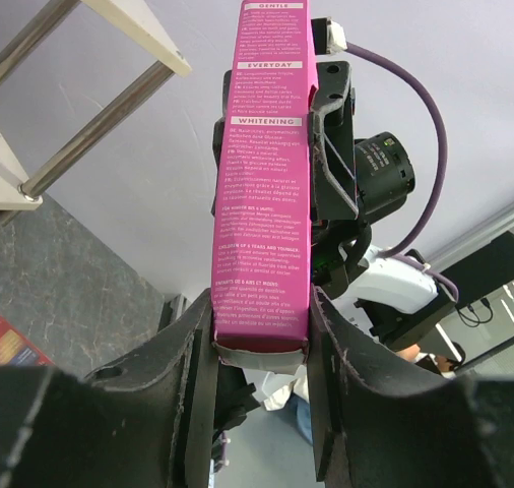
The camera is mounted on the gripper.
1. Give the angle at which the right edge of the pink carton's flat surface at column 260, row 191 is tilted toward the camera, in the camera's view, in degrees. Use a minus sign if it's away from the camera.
3
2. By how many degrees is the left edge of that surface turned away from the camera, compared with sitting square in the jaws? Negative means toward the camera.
1
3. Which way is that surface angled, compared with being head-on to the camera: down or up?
up
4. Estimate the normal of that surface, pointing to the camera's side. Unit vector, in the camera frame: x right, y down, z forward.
[-0.05, -0.39, -0.92]
